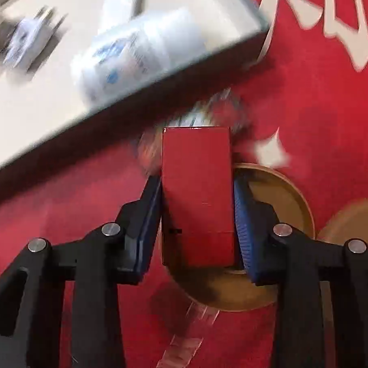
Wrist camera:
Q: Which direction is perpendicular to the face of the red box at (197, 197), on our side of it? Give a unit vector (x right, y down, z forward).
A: [-0.11, -0.05, -0.99]
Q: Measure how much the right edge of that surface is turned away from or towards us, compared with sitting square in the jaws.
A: 3 degrees towards us.
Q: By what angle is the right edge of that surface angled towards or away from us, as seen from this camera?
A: 3 degrees towards us.
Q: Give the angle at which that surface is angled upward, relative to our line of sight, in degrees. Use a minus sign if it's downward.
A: 0
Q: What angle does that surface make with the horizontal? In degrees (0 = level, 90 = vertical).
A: 2 degrees.
